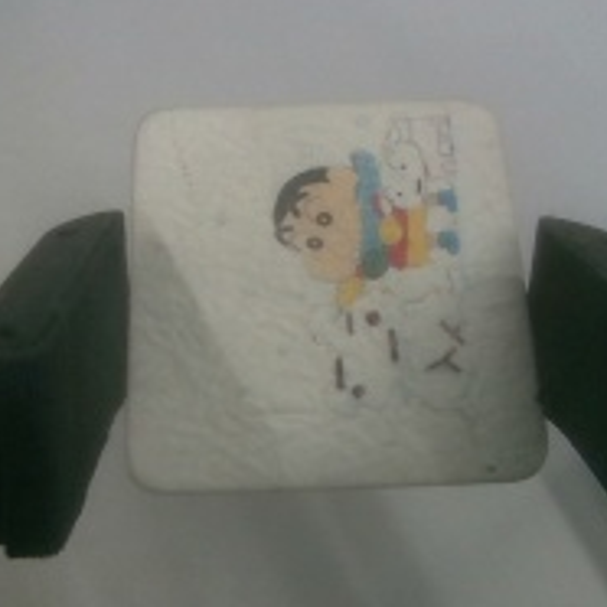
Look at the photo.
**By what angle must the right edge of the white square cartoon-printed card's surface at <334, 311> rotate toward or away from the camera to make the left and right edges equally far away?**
Turn it toward the camera by 4°.

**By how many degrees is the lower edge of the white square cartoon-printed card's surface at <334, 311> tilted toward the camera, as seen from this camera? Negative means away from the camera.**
9

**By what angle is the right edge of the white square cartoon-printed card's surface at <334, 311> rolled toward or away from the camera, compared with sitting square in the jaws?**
Toward the camera by 2°.

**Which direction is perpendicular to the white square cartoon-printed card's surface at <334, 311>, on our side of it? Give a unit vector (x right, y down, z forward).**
[0.03, -0.18, -0.98]

